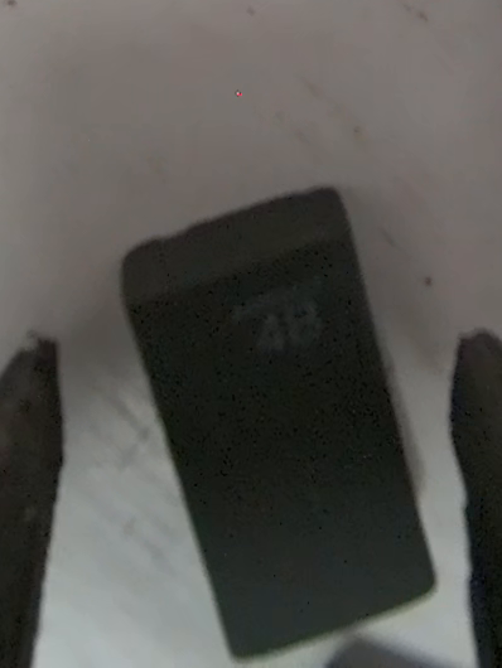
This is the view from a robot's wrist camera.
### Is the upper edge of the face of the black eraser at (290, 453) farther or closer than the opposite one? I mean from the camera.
closer

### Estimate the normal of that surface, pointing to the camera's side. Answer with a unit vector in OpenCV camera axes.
(0.10, 0.56, -0.82)

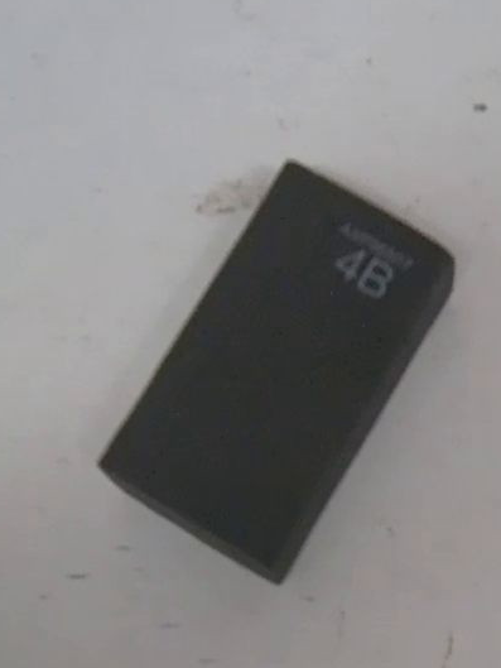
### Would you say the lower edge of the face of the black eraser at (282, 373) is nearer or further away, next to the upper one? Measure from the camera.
nearer

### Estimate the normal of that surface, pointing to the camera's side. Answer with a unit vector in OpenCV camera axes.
(-0.12, -0.46, -0.88)

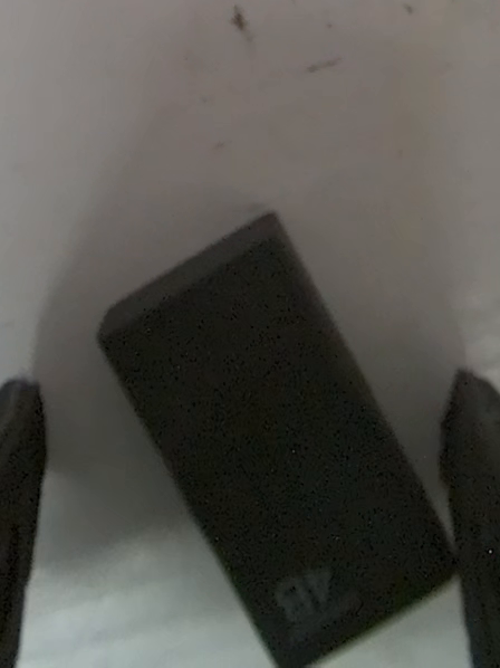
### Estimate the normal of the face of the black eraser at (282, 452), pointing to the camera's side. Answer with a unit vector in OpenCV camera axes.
(0.01, 0.40, -0.92)

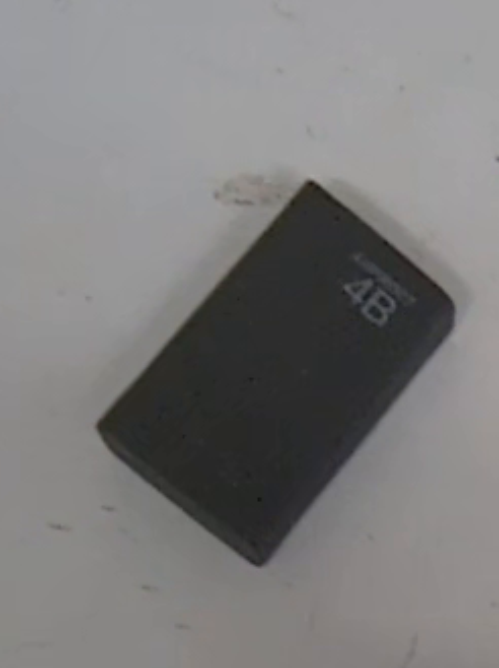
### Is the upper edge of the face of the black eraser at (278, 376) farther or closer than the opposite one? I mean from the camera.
farther

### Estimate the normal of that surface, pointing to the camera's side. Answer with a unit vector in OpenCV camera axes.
(-0.05, -0.42, -0.90)

